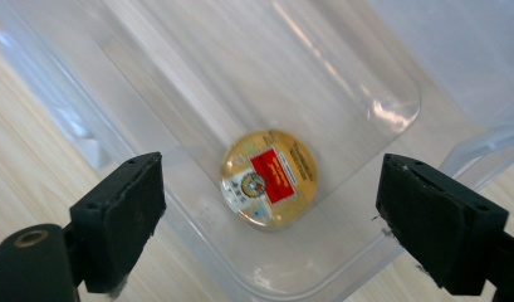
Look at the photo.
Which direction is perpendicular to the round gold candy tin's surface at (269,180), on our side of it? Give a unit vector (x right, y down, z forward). x=-0.01, y=0.00, z=-1.00
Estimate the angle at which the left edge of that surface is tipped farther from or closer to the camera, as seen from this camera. 2 deg closer
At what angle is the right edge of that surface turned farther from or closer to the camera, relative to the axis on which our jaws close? 3 deg closer
